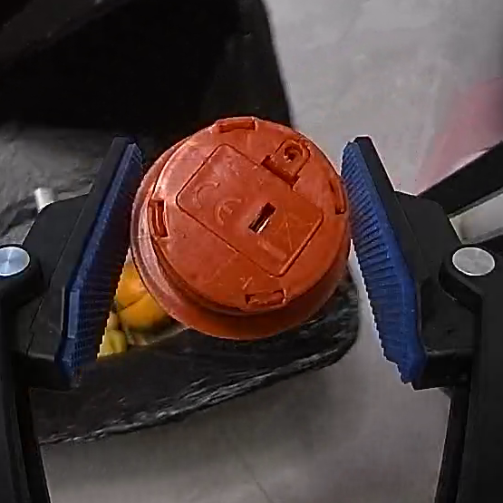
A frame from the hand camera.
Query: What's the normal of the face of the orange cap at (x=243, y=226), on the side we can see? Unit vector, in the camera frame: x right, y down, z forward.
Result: (0.13, -0.14, -0.98)
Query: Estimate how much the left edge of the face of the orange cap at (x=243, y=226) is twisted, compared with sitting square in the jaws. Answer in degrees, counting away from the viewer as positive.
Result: -6
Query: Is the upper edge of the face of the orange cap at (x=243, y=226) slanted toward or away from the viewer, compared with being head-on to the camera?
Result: away from the viewer
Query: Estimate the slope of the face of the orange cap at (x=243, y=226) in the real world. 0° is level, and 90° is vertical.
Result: 1 deg
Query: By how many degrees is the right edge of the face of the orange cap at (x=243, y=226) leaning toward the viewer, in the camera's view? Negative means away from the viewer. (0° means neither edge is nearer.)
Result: -7
